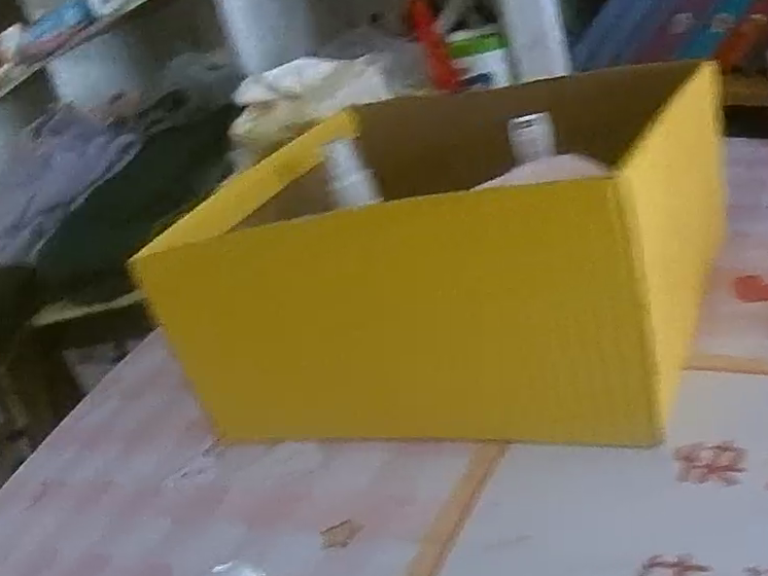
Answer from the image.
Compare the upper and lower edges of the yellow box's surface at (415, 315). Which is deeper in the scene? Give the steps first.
Normal (right, down, forward): x=-0.43, y=0.50, z=-0.75
Result: the lower edge

